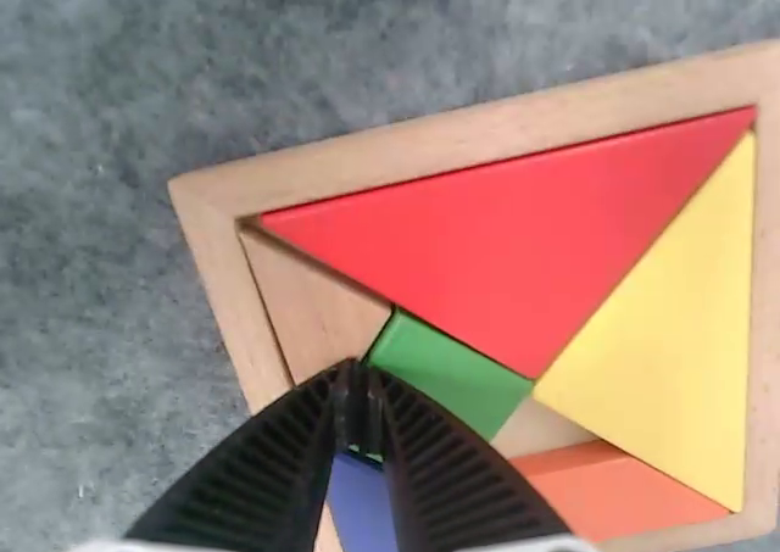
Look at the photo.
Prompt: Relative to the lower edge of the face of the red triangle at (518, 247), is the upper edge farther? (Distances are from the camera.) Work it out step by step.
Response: Normal (right, down, forward): [0.04, 0.34, -0.94]
Result: no

